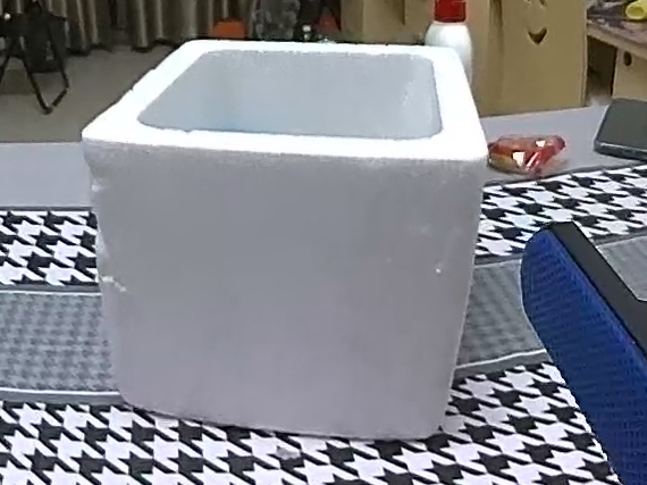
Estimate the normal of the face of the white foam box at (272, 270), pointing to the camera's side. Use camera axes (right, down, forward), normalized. [-0.10, 0.50, -0.86]
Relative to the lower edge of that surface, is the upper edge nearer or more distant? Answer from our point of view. nearer
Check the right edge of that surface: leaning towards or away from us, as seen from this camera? towards
